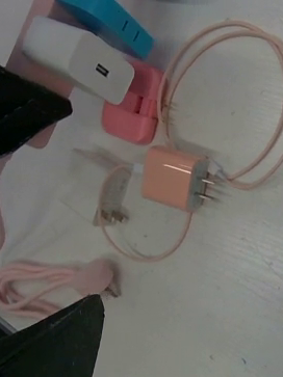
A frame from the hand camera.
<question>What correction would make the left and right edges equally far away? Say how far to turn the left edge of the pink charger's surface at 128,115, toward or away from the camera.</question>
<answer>turn it 43 deg toward the camera</answer>
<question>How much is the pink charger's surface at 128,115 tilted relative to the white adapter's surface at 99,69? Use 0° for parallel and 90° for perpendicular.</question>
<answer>83 deg</answer>
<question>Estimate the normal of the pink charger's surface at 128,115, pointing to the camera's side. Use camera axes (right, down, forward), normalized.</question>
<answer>[-0.66, 0.01, -0.75]</answer>
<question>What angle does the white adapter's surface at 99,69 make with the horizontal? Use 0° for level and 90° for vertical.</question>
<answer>86 deg</answer>
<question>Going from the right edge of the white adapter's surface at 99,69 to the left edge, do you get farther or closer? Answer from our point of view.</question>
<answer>closer</answer>
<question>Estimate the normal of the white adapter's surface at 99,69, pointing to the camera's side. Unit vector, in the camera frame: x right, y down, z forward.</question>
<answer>[0.60, 0.38, -0.70]</answer>
